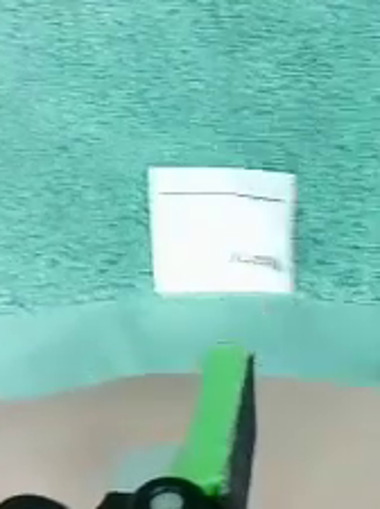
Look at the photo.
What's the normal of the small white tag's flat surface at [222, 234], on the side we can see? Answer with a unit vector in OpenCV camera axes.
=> x=-0.08, y=0.35, z=-0.93
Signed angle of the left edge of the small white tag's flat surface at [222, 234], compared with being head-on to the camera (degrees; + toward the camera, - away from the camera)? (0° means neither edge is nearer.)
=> -3
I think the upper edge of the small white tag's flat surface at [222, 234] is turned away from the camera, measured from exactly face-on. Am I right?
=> No.
